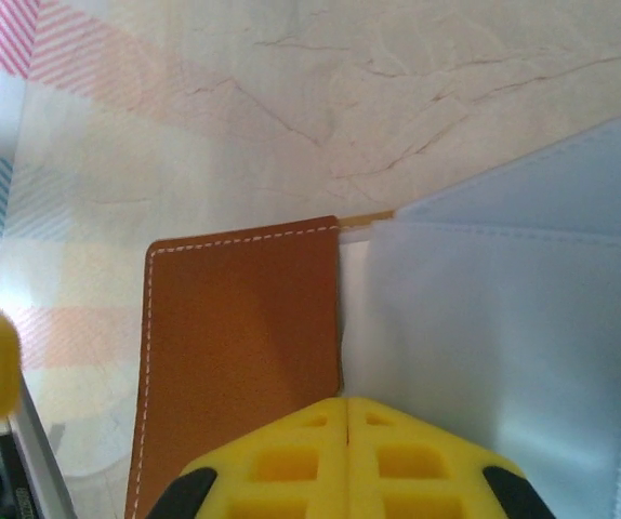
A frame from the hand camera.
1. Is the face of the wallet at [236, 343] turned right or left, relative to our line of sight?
left
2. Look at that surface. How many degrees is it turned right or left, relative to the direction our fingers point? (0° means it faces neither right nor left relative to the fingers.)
left by 17°
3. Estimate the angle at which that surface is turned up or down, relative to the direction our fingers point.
up by 34°
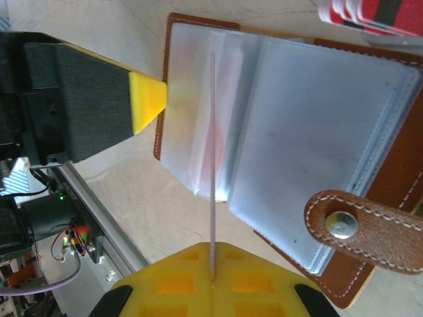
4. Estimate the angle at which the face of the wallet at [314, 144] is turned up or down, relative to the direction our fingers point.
up by 9°
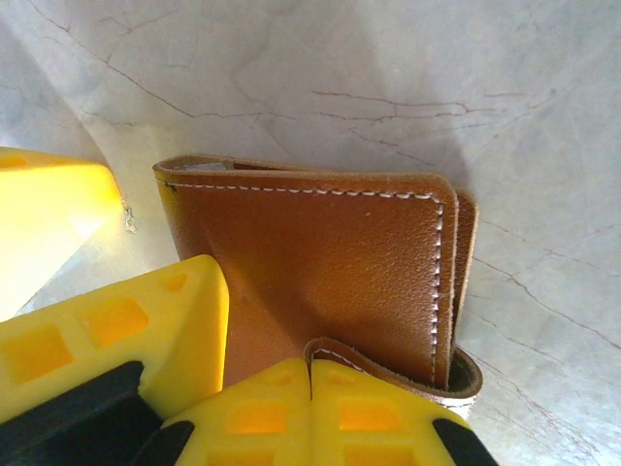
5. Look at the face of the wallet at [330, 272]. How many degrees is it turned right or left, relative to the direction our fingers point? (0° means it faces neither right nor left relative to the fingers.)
left by 29°
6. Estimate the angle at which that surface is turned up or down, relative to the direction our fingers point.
down by 5°
